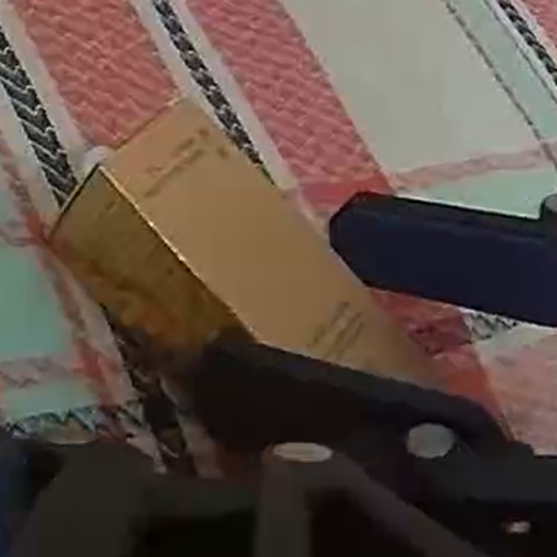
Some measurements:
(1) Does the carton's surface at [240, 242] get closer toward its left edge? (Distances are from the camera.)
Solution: yes
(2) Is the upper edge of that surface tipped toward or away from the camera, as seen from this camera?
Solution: away
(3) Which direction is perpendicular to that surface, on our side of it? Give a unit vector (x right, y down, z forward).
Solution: x=0.51, y=-0.49, z=-0.71
